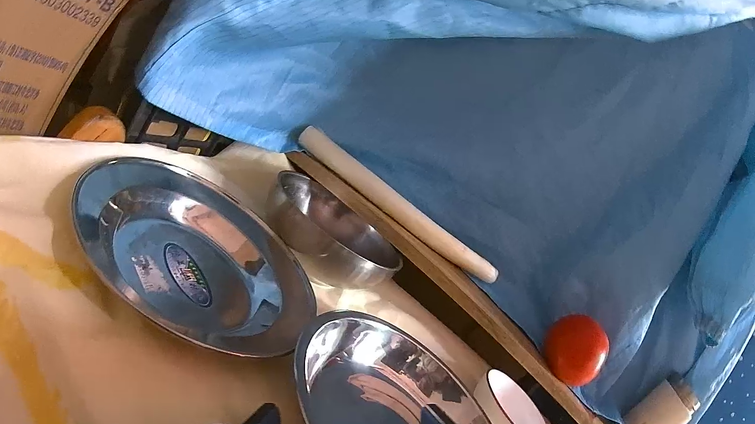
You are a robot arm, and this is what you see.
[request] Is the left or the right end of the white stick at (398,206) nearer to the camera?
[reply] left
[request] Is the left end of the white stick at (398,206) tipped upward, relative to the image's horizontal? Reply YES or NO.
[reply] YES
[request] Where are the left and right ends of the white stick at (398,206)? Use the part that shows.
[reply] (300,134) and (491,284)
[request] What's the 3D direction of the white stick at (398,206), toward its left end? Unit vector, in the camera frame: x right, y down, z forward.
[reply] (-0.79, -0.61, -0.10)
